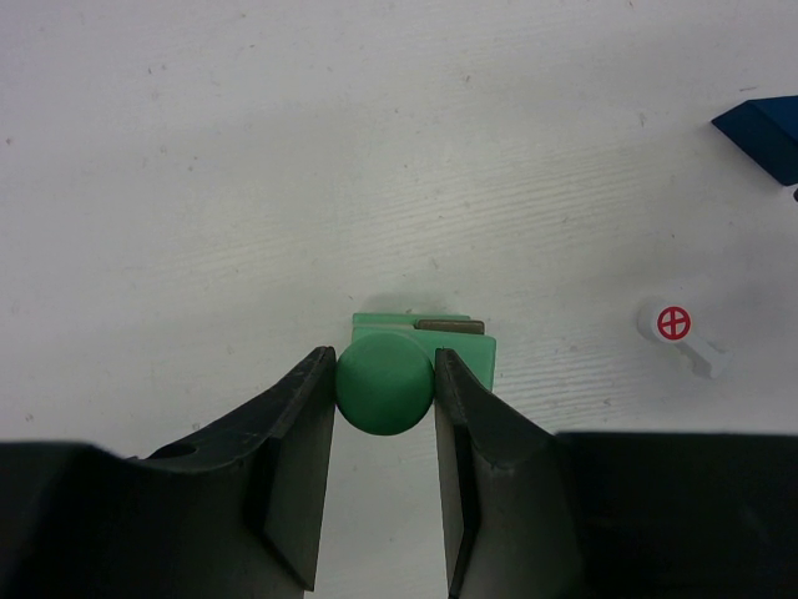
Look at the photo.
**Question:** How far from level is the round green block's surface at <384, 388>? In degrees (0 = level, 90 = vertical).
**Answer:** 4 degrees

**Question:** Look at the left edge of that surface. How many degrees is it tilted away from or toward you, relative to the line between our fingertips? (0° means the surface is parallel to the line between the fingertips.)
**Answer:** 0 degrees

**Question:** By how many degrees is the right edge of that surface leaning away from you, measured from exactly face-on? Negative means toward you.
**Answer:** -1

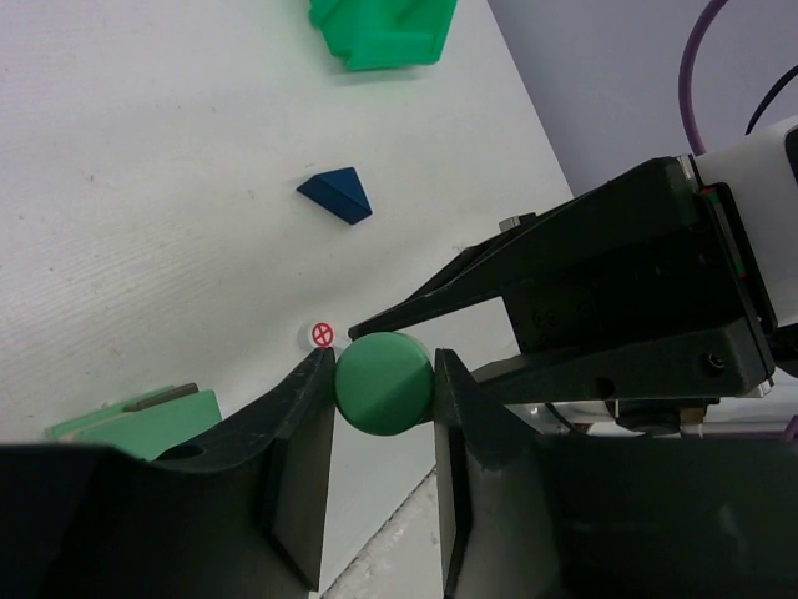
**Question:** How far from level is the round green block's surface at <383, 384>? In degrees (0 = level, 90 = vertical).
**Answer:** 38 degrees

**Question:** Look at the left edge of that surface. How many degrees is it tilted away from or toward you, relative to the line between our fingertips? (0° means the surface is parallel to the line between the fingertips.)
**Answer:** Toward me by 2 degrees

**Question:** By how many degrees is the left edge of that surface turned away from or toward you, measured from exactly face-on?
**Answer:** Toward me by 1 degree

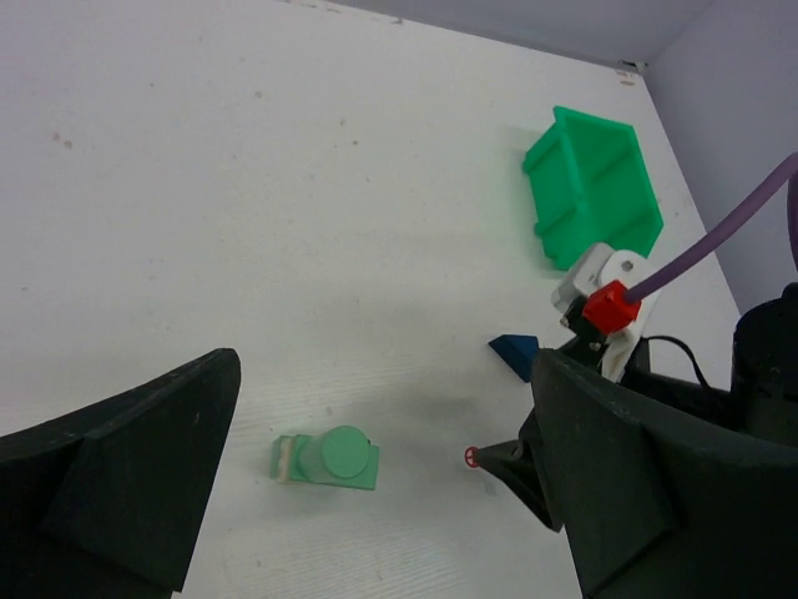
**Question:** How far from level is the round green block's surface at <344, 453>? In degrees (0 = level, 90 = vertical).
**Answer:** 3 degrees

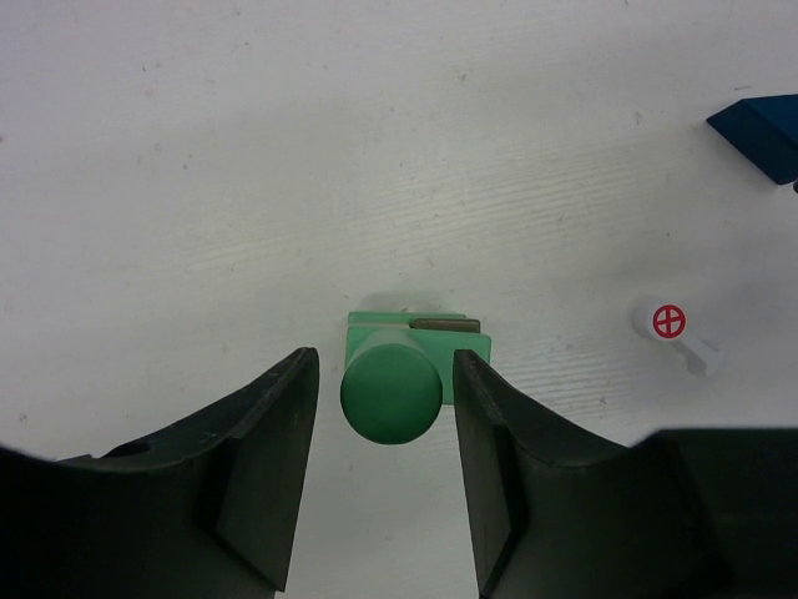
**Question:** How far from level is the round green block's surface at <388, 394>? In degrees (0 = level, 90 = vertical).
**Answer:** 2 degrees

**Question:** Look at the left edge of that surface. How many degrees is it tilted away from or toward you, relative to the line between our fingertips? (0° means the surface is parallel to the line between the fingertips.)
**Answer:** Toward me by 1 degree

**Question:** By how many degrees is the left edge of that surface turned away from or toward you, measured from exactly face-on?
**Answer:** 0 degrees

